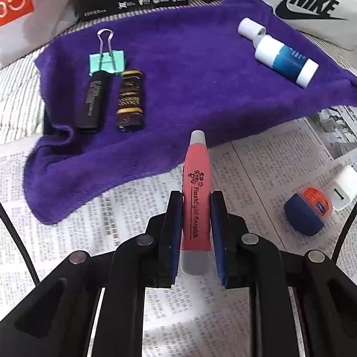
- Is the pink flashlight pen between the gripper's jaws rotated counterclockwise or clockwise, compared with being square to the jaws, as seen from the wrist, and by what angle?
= 3° CW
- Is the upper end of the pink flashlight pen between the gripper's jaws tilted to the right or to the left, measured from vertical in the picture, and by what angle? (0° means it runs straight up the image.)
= 2° right
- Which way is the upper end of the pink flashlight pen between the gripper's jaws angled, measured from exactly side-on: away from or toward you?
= away
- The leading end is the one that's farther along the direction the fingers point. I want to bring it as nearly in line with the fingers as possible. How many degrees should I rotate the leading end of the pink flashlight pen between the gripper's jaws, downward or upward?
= turn it 49° down
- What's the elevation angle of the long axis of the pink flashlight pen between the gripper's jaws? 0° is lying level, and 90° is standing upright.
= 9°
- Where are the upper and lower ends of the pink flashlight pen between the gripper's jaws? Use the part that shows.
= (199, 130) and (193, 275)
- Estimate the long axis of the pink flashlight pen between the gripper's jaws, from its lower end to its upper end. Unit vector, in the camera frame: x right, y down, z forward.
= [0.06, -0.96, 0.28]
